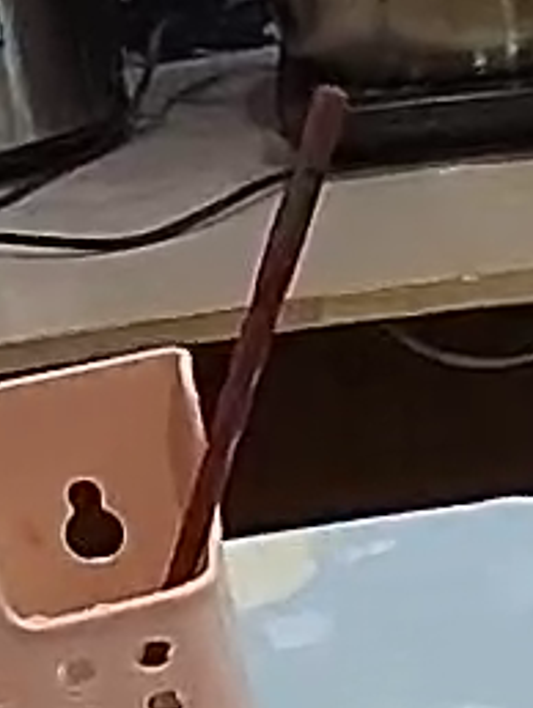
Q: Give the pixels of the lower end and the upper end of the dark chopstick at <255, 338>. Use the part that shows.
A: <176, 591> and <334, 86>
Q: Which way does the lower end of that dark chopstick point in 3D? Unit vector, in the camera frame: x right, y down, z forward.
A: (-0.30, 0.95, 0.05)
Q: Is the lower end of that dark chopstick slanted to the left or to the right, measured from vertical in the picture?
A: Left.
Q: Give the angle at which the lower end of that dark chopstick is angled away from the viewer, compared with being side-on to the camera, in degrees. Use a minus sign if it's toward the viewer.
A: 3
